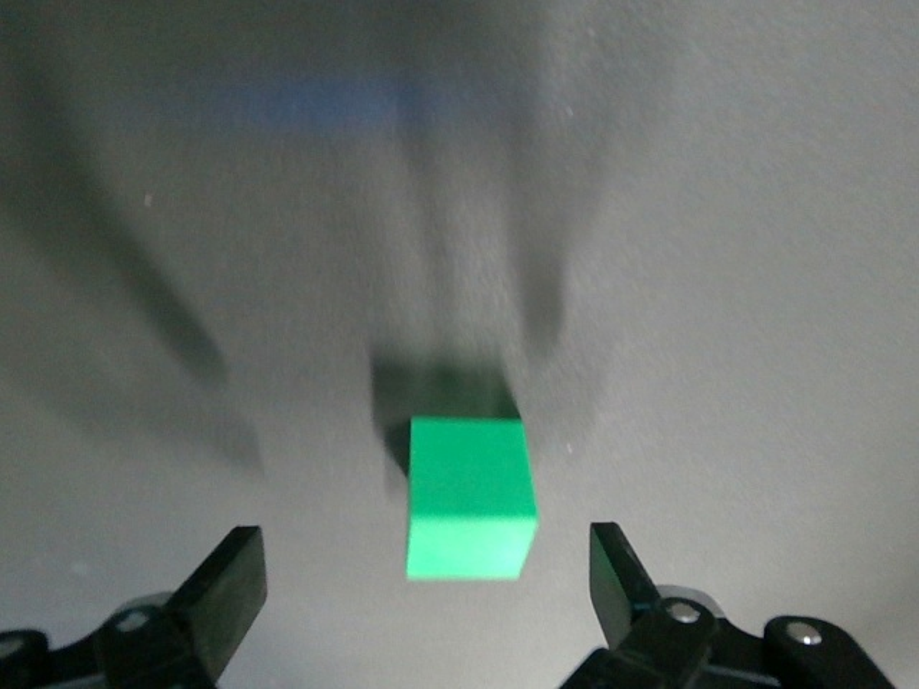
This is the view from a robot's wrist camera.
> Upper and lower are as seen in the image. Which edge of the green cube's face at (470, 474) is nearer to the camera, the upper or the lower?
the lower edge
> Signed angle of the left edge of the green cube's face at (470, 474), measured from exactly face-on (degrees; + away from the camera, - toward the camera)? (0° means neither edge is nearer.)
-7
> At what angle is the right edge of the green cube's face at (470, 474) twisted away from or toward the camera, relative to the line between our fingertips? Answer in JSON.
{"direction": "away", "degrees": 6}
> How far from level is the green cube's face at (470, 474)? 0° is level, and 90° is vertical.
87°
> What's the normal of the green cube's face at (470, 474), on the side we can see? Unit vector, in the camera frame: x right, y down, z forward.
[0.09, -0.71, -0.70]
